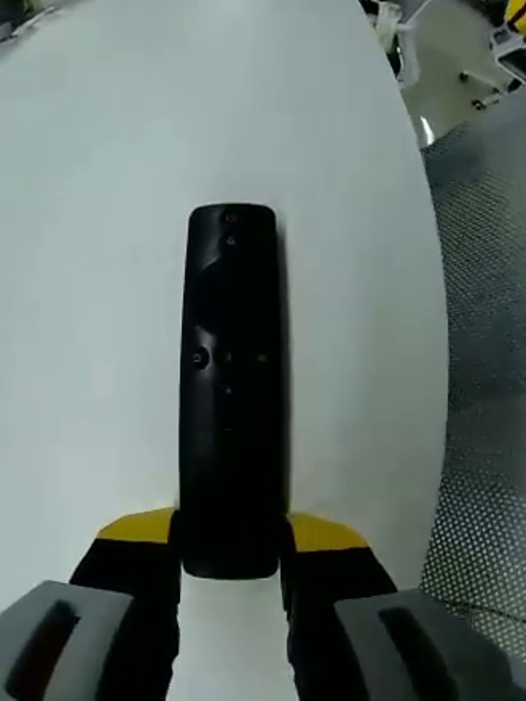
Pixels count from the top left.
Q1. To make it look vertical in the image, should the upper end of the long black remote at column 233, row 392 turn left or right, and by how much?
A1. Turn it 1 deg left

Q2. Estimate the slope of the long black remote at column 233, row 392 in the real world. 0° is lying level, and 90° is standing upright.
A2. 1 deg

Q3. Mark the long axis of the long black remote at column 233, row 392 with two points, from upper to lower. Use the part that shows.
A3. column 234, row 204 and column 231, row 579

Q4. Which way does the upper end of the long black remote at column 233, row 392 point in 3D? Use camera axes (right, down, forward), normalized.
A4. (-0.01, -0.99, 0.17)

